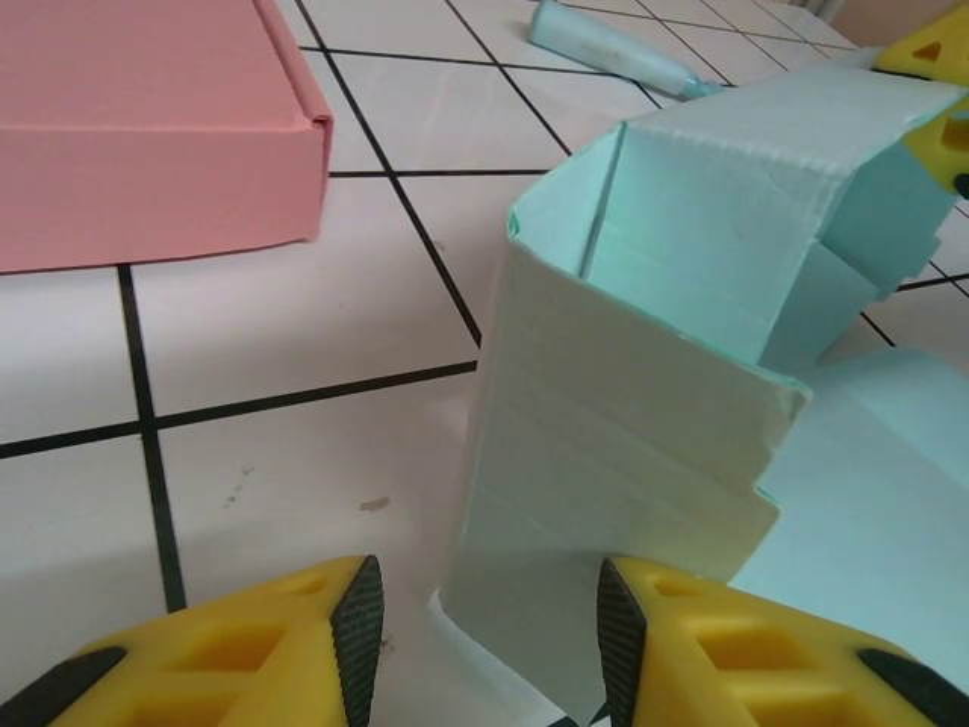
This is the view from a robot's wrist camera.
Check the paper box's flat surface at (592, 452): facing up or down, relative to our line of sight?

down

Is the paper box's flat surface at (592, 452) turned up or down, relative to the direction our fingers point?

down

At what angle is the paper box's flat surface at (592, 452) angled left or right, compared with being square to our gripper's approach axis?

33 degrees left

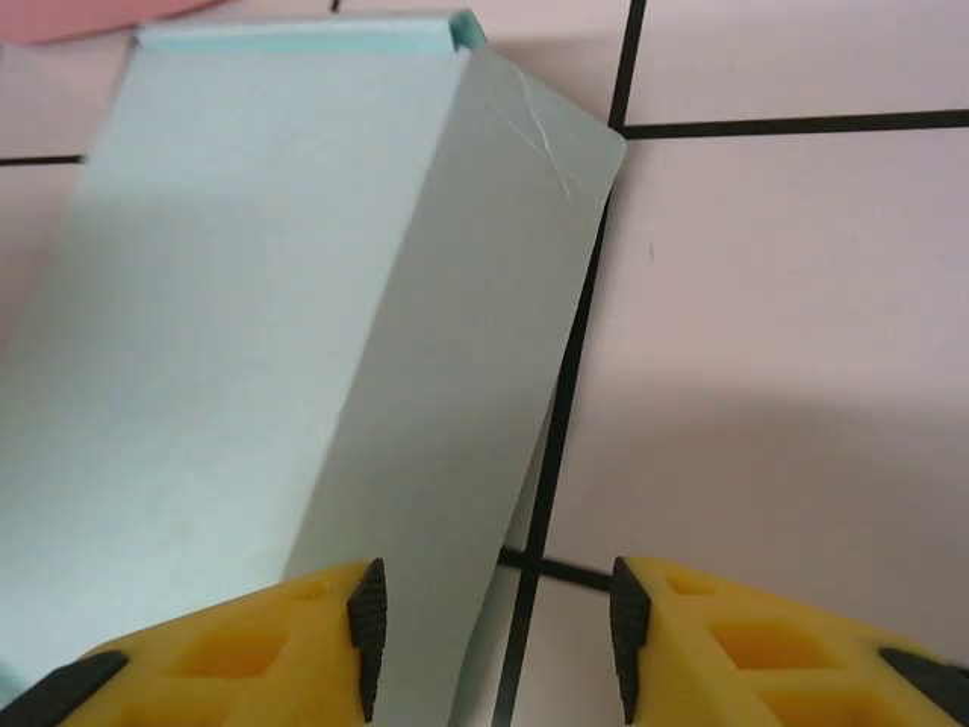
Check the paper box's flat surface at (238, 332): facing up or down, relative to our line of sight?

up

